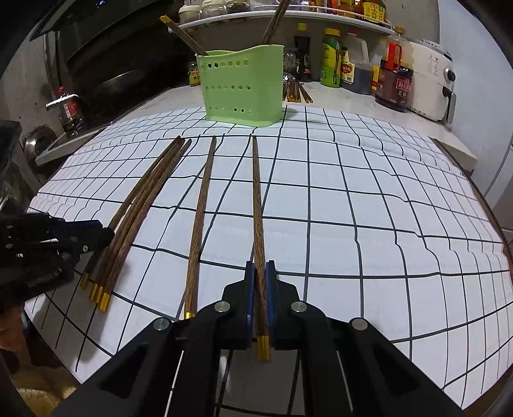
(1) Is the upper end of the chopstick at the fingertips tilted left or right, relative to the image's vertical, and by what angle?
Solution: 2 degrees left
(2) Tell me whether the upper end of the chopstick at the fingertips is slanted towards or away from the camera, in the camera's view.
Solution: Away
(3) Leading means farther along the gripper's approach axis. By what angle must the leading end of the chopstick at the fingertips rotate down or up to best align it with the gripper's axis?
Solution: Turn it 34 degrees down
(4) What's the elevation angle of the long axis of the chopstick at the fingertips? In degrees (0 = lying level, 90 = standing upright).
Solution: 0 degrees
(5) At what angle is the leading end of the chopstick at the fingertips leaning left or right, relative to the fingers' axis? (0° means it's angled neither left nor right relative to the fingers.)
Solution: 2 degrees left
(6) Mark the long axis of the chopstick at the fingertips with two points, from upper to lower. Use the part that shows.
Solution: (255, 135) and (263, 361)
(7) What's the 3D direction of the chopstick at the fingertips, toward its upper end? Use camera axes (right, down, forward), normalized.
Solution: x=-0.02, y=-0.71, z=0.70
